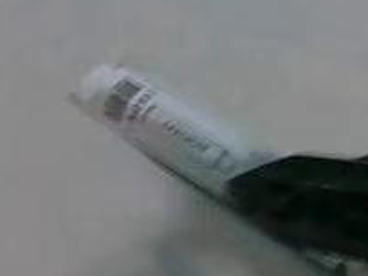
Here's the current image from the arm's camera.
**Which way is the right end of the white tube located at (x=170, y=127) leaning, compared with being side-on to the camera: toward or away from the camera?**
toward the camera

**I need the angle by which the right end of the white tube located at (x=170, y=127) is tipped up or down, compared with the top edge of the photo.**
down by 32°

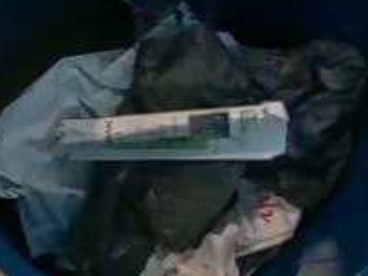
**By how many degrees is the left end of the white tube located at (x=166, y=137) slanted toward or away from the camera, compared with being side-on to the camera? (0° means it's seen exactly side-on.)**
away from the camera by 3°

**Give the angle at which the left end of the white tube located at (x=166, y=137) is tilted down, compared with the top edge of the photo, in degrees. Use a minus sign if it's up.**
3

